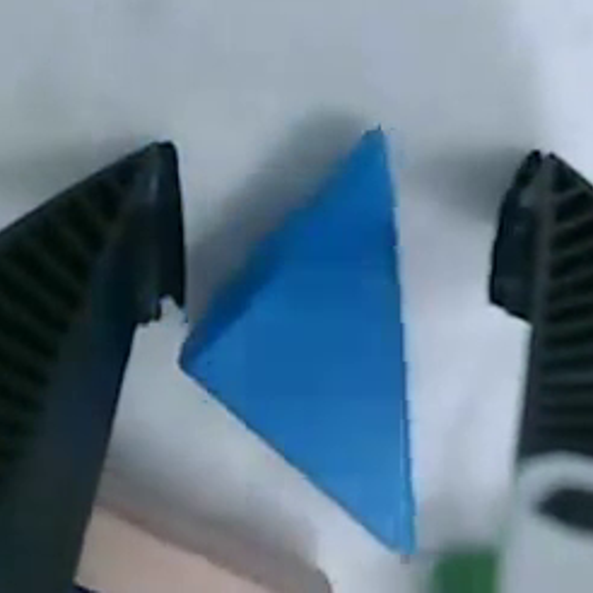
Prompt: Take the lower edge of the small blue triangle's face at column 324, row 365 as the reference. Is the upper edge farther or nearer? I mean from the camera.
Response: Nearer

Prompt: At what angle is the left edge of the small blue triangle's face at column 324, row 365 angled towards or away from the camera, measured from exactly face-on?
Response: Towards the camera by 10 degrees

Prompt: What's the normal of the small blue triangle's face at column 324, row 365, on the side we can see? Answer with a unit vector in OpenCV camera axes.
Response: [0.14, 0.37, -0.92]

